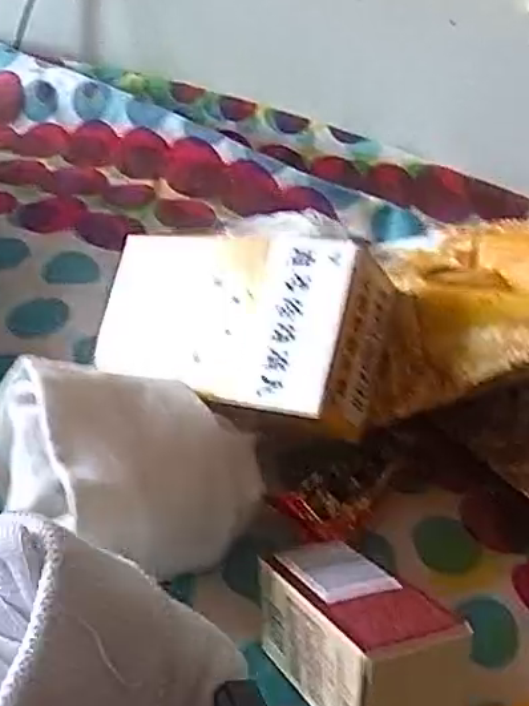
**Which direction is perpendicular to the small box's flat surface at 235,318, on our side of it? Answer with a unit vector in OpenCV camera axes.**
(-0.49, -0.33, -0.80)

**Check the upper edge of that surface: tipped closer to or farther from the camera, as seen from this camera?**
Farther.

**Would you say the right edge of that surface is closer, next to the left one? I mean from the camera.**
Yes.

